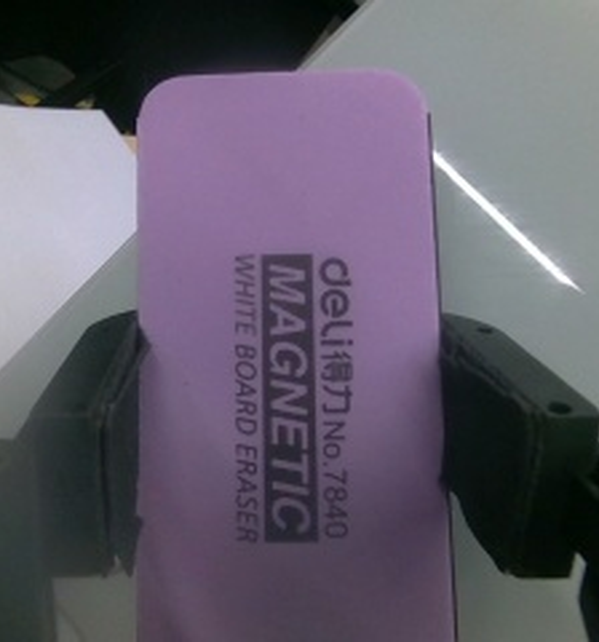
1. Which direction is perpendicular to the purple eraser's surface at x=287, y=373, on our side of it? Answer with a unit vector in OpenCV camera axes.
[0.04, -0.11, -0.99]
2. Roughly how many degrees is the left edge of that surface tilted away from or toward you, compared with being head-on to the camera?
toward by 1°
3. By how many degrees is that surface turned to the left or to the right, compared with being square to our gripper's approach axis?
left by 5°
